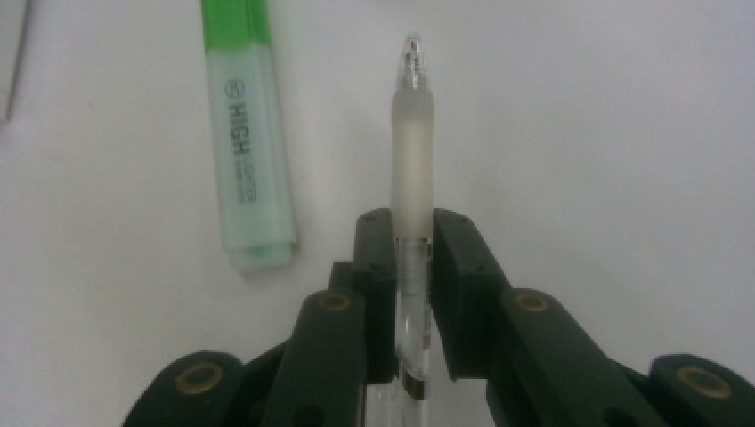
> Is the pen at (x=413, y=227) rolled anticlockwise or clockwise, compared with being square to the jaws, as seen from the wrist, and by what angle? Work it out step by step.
Ends: upper (x=414, y=34); lower (x=412, y=426)
Axis, lower to upper (right, down, forward): x=0.01, y=-1.00, z=0.02
Fingers: x=-0.01, y=-0.29, z=0.96
Result: 0 degrees.
